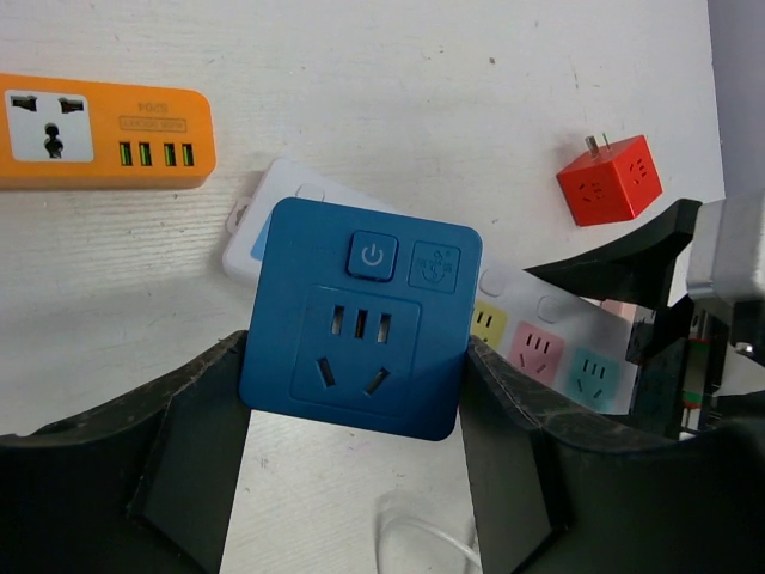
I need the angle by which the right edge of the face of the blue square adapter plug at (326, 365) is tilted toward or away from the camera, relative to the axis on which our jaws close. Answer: 1° away
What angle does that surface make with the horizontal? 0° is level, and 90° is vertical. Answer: 30°
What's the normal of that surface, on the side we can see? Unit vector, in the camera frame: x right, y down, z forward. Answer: x=0.02, y=-0.12, z=-0.99
